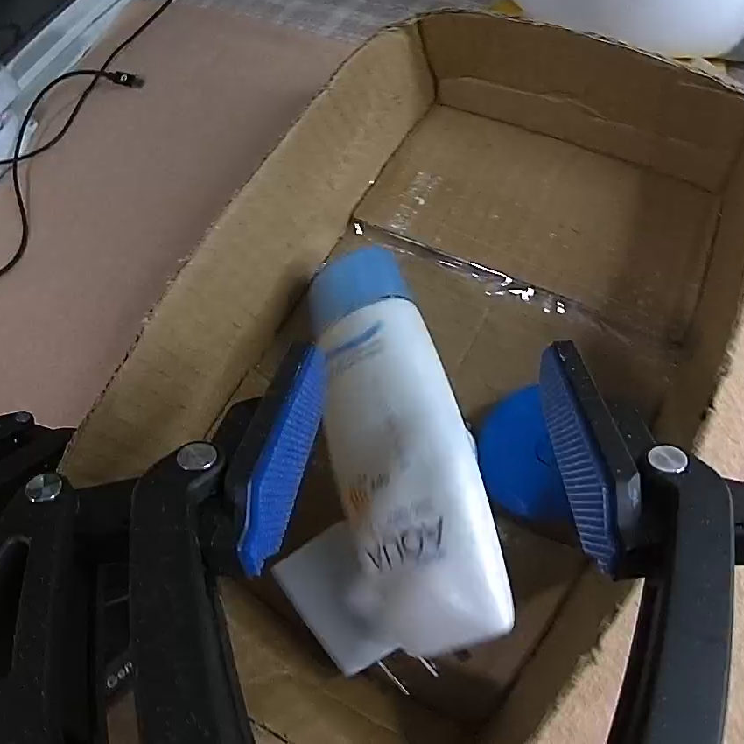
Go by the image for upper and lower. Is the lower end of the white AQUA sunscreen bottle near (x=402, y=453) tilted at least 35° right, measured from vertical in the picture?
no
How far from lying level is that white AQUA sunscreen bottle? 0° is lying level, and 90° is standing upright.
8°
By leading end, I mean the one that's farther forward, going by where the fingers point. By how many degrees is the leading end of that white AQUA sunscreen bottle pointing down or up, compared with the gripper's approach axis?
up by 31°
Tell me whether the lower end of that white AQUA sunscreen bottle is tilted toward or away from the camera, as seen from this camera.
toward the camera
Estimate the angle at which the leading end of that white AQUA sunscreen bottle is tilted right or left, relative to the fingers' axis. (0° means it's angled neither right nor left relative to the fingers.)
left by 17°
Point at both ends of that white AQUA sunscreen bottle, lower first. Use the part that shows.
(x=458, y=650) and (x=354, y=249)
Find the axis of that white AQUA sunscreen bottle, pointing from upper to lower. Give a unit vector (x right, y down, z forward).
x=0.19, y=0.86, z=-0.47
